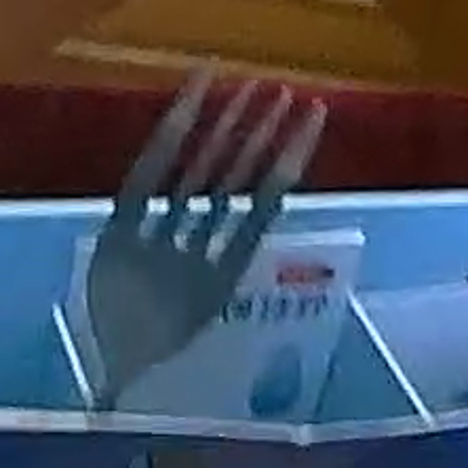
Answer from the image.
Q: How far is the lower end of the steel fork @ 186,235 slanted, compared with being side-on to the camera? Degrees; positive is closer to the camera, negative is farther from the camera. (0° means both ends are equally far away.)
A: -24
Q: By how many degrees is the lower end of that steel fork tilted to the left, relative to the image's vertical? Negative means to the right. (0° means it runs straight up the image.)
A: 31
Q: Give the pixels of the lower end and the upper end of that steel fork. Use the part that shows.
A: 88,397 and 282,71
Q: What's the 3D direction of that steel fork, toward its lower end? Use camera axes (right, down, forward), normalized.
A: x=-0.48, y=0.79, z=0.38
